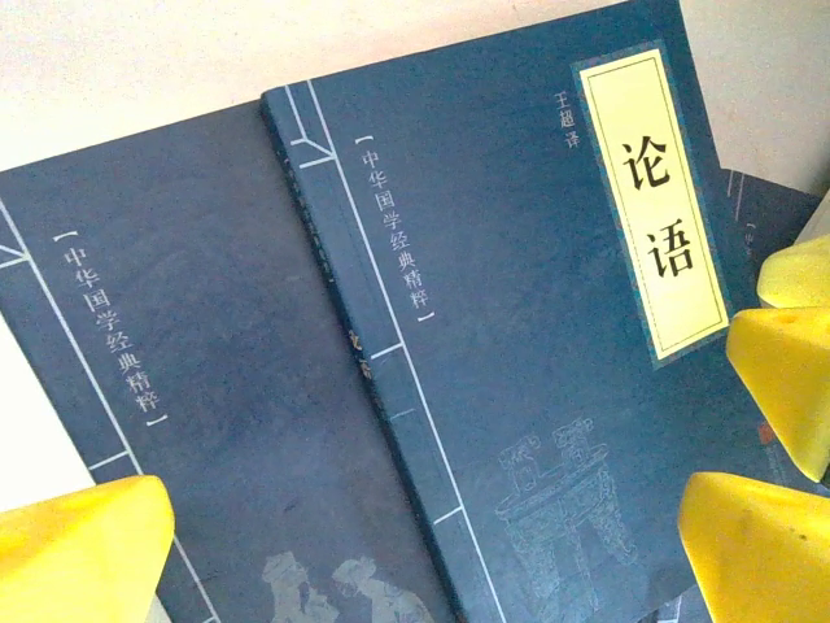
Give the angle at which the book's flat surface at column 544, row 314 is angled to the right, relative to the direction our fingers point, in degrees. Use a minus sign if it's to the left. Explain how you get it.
Normal (right, down, forward): x=0.32, y=0.07, z=-0.95
Fingers: x=0.01, y=-0.43, z=0.90
Result: 21
